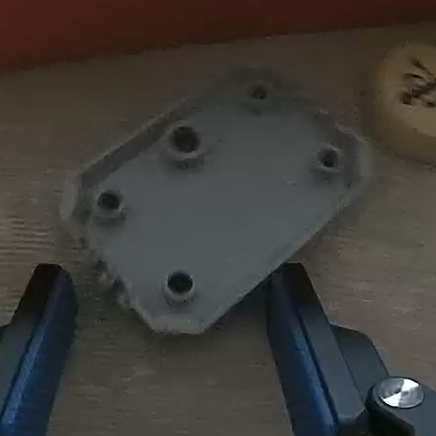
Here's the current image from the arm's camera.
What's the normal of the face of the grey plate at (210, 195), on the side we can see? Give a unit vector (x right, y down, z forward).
(0.09, -0.40, -0.91)
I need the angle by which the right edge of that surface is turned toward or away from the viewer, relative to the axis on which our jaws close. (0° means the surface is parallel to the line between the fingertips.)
Away from the viewer by 1°
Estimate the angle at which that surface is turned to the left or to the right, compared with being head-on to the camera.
To the right by 5°
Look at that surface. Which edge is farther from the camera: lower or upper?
The upper edge
